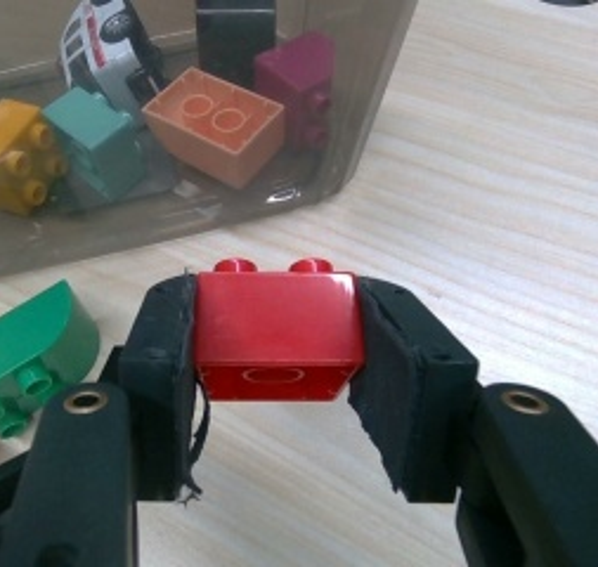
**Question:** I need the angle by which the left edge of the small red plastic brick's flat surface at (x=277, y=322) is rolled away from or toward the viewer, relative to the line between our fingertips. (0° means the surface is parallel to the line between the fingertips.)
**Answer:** away by 2°

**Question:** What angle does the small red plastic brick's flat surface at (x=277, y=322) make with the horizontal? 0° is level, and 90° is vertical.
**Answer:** 6°

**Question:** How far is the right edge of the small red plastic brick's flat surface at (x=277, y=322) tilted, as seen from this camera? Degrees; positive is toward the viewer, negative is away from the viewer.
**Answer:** -4

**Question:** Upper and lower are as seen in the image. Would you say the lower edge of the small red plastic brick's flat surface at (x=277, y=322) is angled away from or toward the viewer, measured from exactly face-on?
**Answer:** toward

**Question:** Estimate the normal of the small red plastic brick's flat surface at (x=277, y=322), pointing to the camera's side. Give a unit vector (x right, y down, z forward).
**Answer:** (0.10, -0.40, -0.91)

